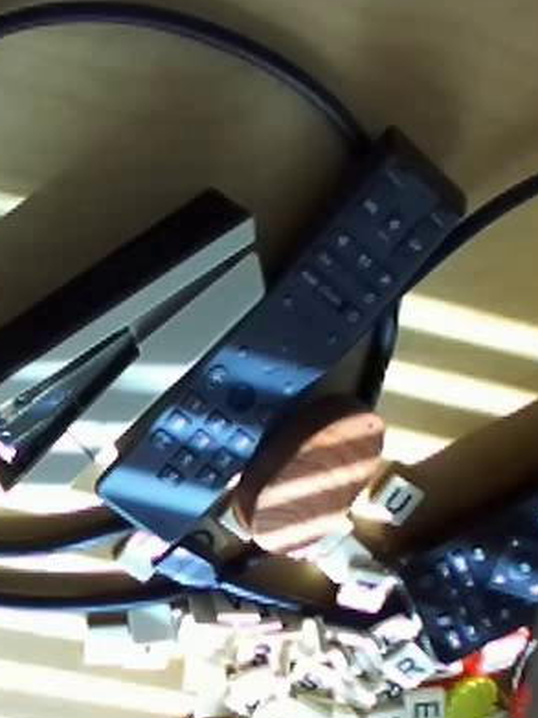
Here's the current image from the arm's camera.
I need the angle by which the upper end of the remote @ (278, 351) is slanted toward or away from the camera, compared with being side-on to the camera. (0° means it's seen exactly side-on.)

Away from the camera by 2 degrees

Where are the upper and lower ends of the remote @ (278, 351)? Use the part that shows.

(445, 169) and (124, 518)

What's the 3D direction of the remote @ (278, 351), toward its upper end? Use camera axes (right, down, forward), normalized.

x=0.66, y=-0.75, z=0.02

